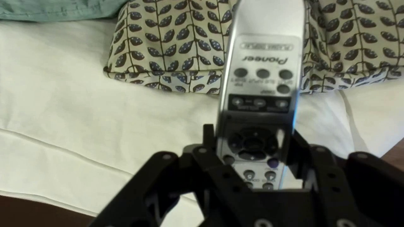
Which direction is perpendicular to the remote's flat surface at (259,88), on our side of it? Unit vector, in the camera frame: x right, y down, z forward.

(-0.12, 0.24, -0.96)

